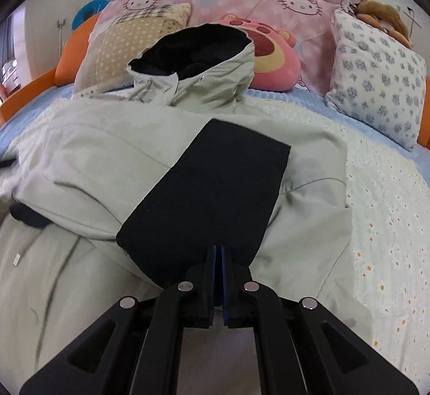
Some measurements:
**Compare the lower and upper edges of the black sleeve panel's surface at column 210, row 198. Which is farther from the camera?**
The upper edge

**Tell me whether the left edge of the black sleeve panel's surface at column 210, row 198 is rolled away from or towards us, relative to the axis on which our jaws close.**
Towards us

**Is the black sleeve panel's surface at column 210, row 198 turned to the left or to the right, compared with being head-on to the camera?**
To the right

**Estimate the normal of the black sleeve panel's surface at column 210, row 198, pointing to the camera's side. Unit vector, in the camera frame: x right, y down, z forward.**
(0.14, -0.57, -0.81)

